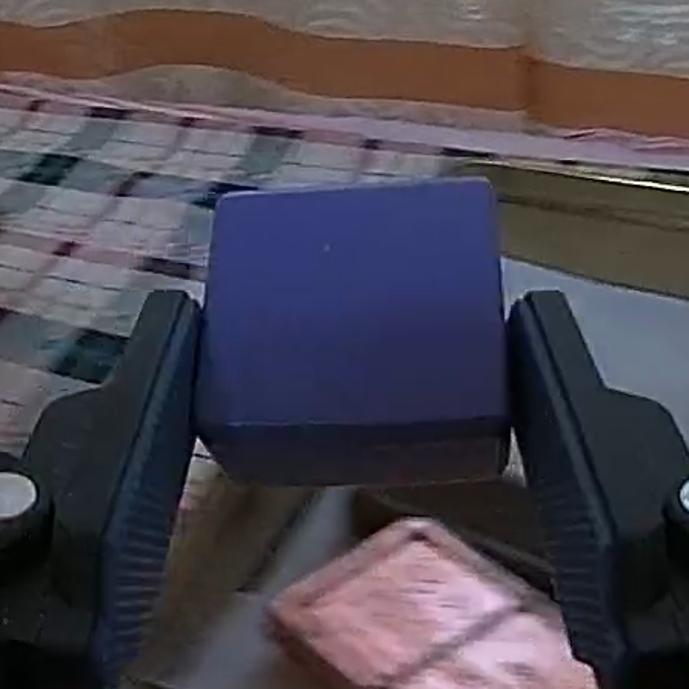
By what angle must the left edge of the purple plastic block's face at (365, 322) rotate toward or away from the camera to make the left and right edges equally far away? Turn it toward the camera by 8°.
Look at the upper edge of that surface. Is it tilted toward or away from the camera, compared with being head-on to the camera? Away.
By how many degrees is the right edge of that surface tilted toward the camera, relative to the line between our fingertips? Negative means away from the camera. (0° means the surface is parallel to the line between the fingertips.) 8
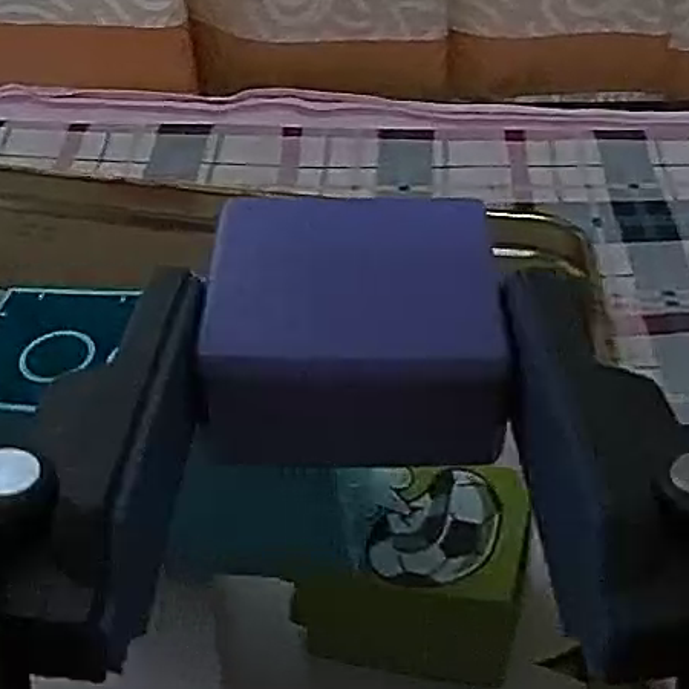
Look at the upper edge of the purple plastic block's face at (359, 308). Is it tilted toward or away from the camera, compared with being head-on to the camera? Away.
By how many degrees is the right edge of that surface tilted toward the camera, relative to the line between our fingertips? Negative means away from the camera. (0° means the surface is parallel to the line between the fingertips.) 3
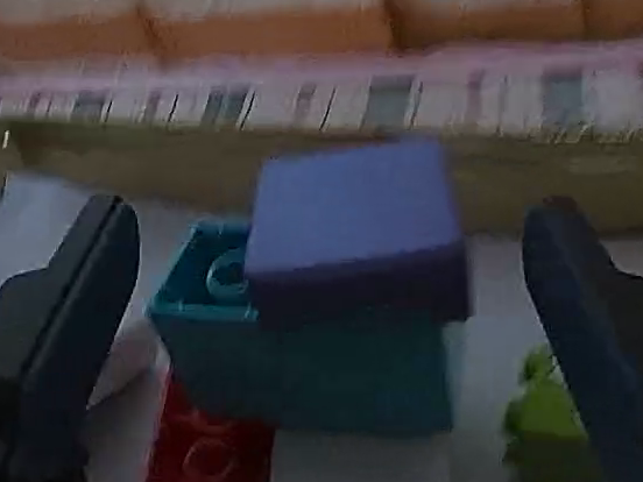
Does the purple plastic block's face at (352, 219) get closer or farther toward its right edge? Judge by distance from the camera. Closer.
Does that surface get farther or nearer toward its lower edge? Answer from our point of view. Nearer.
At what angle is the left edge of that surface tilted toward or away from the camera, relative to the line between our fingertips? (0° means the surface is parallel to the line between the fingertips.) Away by 12°.
